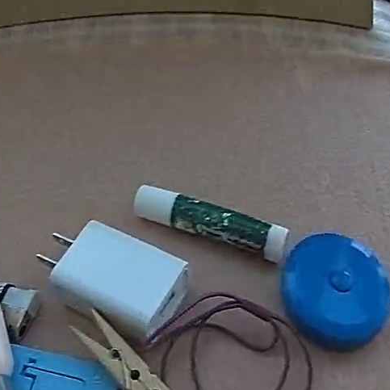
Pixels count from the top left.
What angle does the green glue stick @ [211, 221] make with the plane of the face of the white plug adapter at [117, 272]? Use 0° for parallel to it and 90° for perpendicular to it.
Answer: 2 degrees.
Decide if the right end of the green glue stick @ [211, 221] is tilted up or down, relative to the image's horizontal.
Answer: Down.
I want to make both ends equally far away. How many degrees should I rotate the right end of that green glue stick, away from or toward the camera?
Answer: Turn it 12 degrees away from the camera.
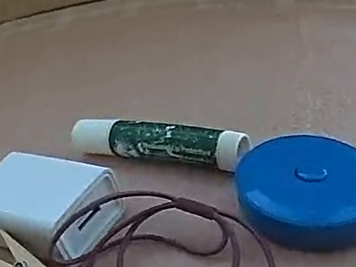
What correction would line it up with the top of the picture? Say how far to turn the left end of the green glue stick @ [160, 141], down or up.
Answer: Turn it 7 degrees down.
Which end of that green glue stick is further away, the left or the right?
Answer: Left.
